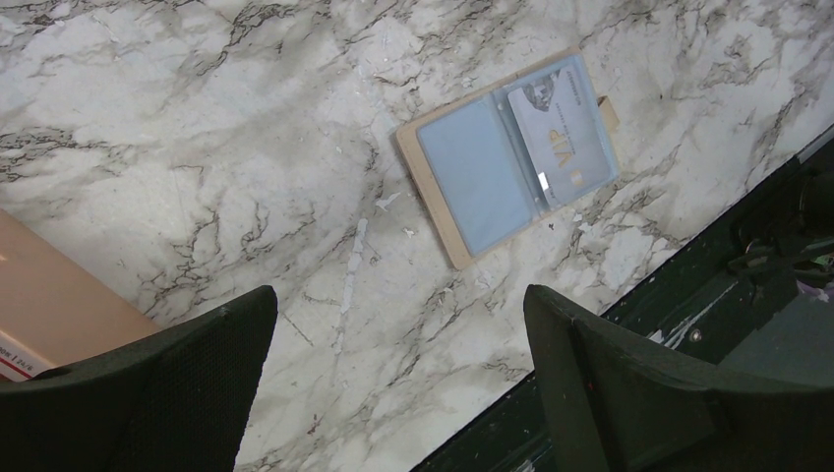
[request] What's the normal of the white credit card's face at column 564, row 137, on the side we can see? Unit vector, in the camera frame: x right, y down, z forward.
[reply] [0.20, 0.14, -0.97]
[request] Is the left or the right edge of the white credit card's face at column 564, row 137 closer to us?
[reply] left
